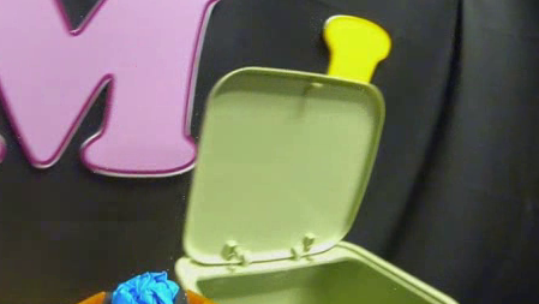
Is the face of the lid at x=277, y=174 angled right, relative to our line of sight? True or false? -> true
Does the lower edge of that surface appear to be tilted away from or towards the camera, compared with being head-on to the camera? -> away
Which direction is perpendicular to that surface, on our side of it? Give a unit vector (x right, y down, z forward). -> x=0.52, y=0.29, z=-0.81
